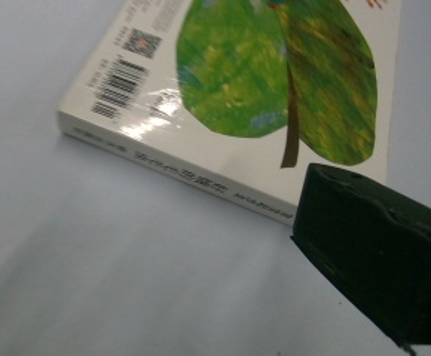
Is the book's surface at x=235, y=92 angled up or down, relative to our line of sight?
up
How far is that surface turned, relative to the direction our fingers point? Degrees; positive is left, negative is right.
-4
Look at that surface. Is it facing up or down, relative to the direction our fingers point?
up
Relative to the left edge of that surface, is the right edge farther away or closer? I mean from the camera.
farther away
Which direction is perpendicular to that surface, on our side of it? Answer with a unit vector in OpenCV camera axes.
[0.32, -0.38, -0.87]
